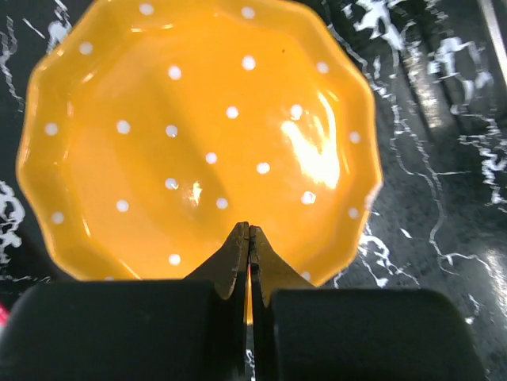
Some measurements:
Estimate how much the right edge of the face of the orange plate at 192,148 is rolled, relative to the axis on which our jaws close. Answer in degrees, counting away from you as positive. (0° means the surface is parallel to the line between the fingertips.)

4

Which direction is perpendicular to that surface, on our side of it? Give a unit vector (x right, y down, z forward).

(0.08, 0.24, -0.97)

